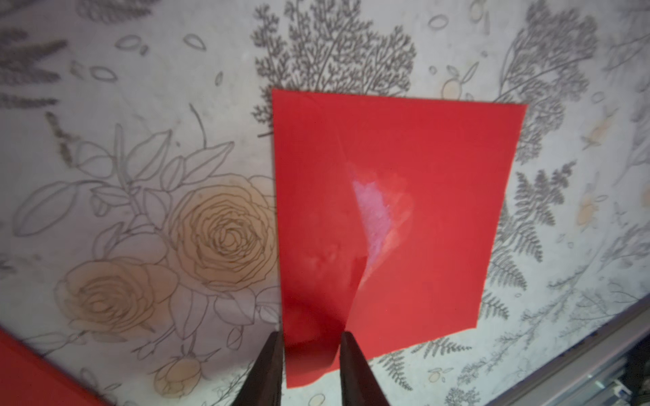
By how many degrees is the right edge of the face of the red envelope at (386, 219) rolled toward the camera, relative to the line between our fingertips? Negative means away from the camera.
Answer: -16
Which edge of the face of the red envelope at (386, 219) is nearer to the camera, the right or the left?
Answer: Left.
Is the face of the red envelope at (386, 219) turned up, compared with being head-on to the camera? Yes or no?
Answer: No.
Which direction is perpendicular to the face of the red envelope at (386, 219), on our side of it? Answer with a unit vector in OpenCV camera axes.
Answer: (0.31, 0.24, -0.92)
